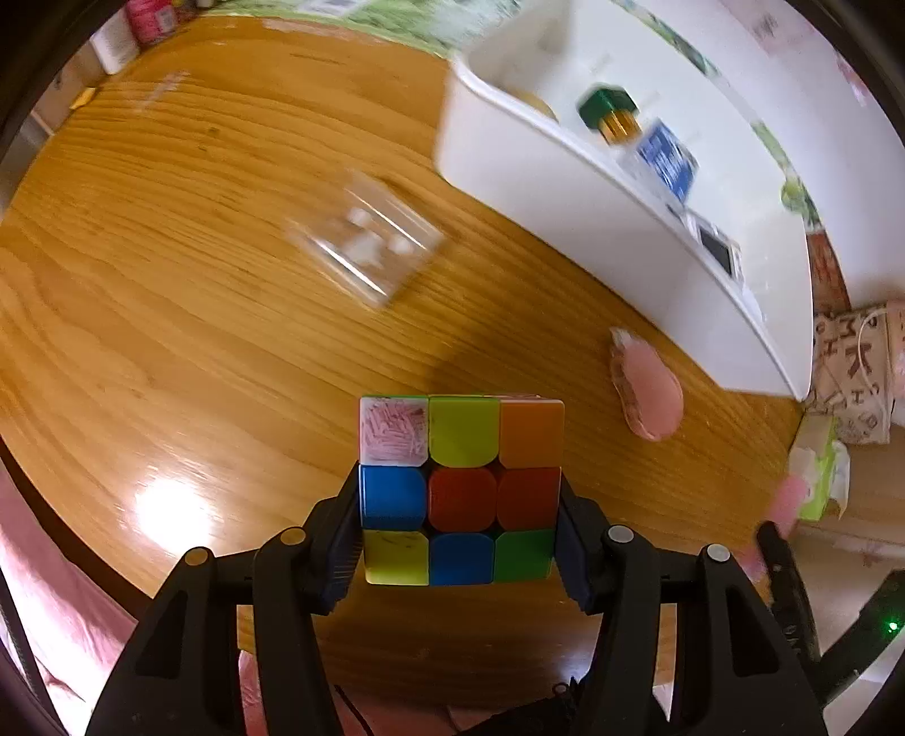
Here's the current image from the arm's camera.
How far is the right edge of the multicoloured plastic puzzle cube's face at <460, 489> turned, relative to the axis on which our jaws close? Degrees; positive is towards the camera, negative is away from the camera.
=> -3
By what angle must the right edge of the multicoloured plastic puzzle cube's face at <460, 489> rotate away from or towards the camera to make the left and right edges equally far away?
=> Turn it towards the camera by 5 deg.
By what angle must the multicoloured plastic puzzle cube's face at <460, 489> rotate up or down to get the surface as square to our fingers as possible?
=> Turn it down by 15 deg.
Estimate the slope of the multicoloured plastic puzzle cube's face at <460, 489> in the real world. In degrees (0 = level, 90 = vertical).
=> 11 deg.
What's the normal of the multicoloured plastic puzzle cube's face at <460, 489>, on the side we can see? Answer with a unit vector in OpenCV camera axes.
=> [0.06, -0.03, -1.00]
